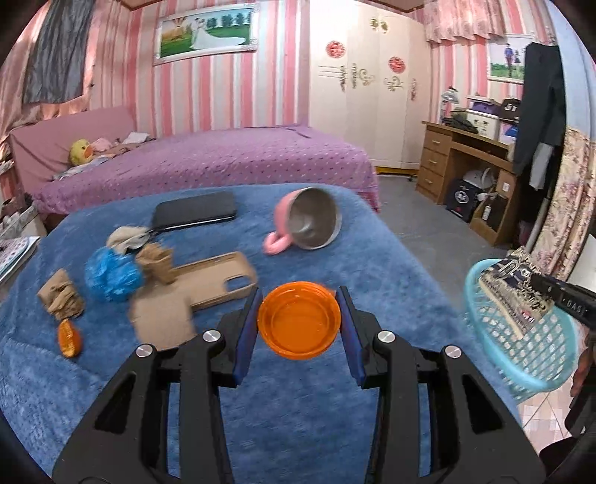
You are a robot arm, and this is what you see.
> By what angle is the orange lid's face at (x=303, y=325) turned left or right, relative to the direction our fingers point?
11 degrees left
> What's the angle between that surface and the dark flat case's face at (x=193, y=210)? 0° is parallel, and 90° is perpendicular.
30 degrees
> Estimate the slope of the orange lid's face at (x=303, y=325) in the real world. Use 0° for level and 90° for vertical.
37 degrees
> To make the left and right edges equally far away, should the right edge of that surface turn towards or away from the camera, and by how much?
Turn it 7 degrees away from the camera
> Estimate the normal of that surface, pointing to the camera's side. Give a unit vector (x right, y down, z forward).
x=-0.15, y=-0.32, z=-0.94
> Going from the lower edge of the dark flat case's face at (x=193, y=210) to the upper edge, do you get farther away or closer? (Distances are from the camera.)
Farther away
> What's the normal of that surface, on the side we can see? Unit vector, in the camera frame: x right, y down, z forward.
x=0.08, y=-0.72, z=-0.69
